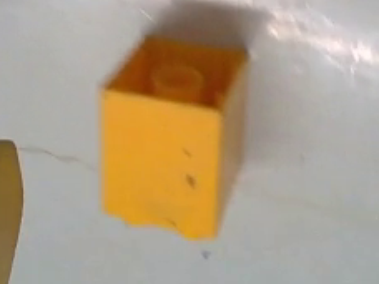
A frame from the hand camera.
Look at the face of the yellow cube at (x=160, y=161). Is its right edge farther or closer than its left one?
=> closer
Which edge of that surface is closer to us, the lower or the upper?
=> upper
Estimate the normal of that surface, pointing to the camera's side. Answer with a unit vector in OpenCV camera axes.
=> (-0.29, 0.53, -0.80)
